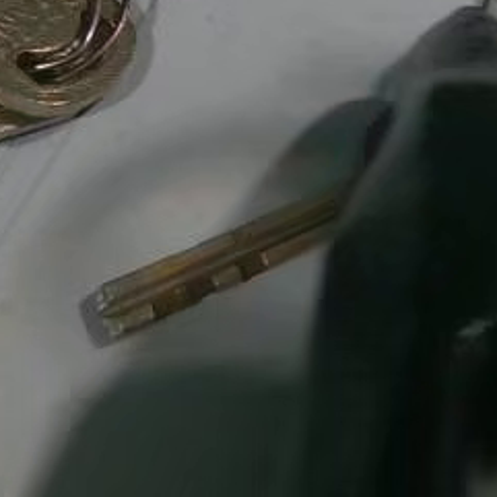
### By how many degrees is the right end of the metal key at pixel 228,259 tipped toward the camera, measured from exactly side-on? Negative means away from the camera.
-4

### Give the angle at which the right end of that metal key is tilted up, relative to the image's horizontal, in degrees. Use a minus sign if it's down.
26

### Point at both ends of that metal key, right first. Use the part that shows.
352,199 and 88,325

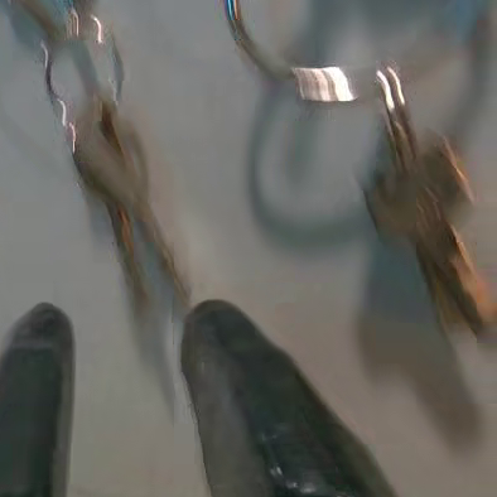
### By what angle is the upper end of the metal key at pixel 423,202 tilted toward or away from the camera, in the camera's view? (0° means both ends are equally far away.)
toward the camera by 5°

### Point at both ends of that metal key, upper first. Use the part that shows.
377,72 and 469,334

